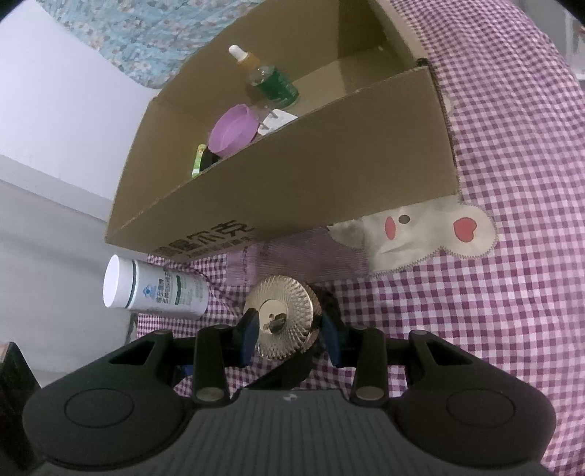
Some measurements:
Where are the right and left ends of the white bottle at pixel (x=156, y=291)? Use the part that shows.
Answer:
(x=208, y=303) and (x=104, y=277)
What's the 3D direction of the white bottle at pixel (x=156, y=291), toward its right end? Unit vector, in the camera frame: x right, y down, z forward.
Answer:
[0.60, 0.32, 0.73]
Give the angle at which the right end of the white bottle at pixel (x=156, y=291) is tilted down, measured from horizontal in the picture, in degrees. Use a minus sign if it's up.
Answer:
14
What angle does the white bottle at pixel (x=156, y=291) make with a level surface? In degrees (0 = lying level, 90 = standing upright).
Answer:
87°
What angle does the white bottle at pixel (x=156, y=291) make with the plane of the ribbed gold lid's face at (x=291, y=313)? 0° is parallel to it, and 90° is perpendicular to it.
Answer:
82°
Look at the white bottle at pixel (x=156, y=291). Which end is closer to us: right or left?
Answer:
left
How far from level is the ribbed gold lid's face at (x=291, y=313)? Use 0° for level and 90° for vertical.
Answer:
9°
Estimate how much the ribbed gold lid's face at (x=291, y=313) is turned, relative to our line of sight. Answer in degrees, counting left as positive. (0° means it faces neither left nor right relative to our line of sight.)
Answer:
33
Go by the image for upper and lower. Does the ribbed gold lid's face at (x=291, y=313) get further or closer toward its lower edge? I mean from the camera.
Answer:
closer
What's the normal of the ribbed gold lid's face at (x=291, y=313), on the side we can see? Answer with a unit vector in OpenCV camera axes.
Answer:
[-0.53, -0.43, -0.73]
